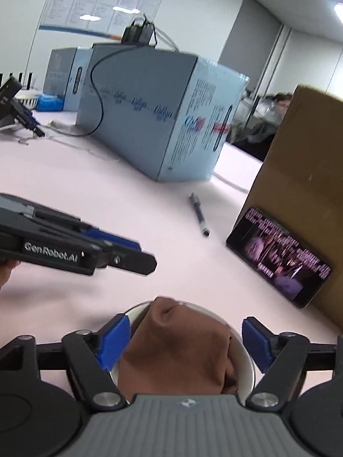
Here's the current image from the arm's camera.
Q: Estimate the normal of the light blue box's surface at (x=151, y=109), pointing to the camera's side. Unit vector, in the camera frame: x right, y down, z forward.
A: x=-0.71, y=0.21, z=-0.67
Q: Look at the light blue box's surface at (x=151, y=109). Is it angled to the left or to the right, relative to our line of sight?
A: To the left
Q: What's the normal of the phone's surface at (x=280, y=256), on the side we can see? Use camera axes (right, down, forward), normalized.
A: x=-0.60, y=-0.15, z=-0.79
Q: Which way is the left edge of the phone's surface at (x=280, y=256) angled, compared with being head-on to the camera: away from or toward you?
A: Away from me
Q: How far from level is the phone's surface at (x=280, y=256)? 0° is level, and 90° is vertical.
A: 69°
